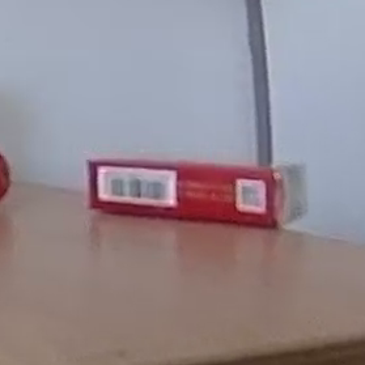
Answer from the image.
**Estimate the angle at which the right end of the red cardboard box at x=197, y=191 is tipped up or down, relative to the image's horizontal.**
Down by 5°

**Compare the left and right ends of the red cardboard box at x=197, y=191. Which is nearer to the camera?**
The right end

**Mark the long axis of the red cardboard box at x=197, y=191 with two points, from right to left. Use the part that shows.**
x=304, y=202 and x=89, y=183

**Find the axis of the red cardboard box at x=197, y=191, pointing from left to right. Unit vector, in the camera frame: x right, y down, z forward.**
x=0.94, y=0.04, z=-0.33

